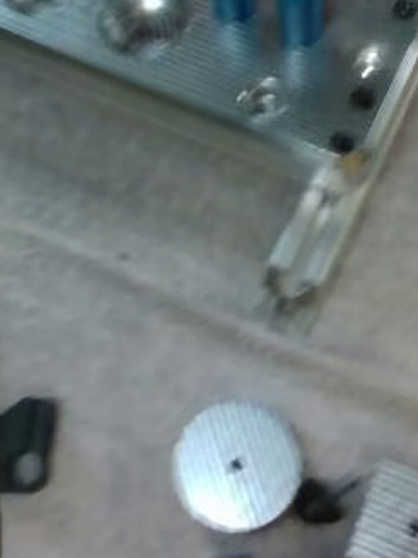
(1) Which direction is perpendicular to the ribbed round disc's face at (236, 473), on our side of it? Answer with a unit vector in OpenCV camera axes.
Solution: [-0.10, -0.30, -0.95]
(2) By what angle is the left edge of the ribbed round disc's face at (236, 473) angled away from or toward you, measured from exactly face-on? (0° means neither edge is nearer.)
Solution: away by 4 deg
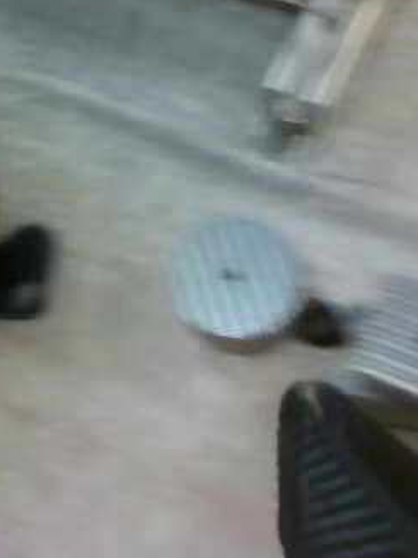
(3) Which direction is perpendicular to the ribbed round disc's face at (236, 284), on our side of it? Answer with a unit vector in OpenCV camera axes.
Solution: [-0.13, -0.32, -0.94]
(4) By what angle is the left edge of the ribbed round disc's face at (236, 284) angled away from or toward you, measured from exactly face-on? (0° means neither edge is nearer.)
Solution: away by 6 deg
